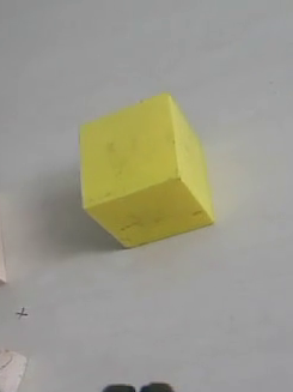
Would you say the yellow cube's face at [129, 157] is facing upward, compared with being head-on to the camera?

yes

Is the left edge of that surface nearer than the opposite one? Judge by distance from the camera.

no

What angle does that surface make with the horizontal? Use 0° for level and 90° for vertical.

0°

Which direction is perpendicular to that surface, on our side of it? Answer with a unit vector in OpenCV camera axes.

(-0.42, -0.45, -0.79)

